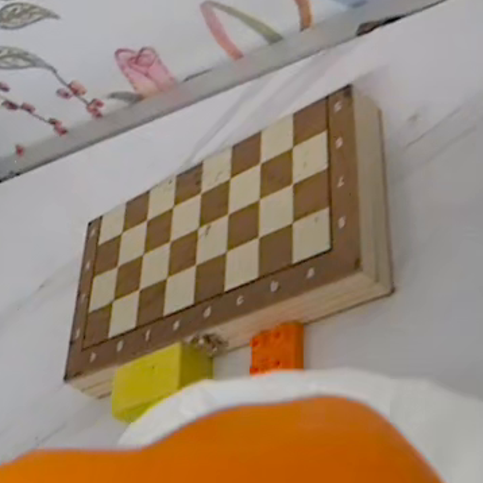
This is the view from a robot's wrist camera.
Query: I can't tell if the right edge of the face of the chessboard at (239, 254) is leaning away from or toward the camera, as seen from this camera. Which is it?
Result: toward
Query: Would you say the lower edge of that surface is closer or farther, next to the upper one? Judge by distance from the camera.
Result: closer
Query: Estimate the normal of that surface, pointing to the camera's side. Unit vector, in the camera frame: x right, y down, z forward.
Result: x=-0.65, y=-0.41, z=-0.64
